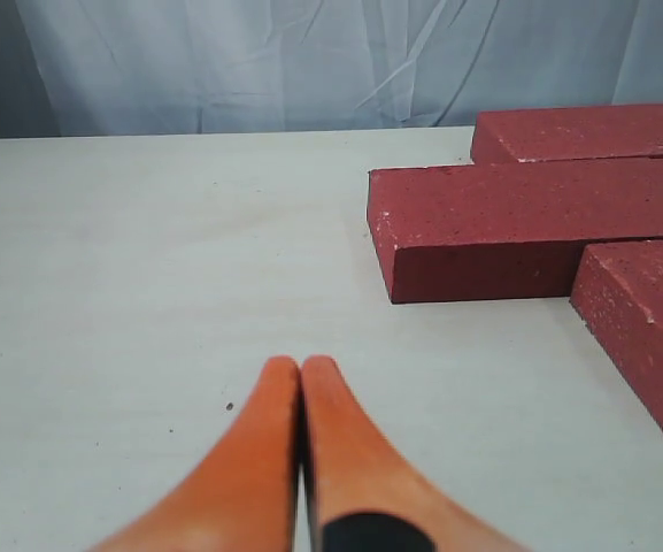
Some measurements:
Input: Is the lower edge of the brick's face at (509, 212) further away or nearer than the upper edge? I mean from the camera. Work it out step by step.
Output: Normal (right, down, forward): (0.01, -0.80, -0.59)
Result: Nearer.
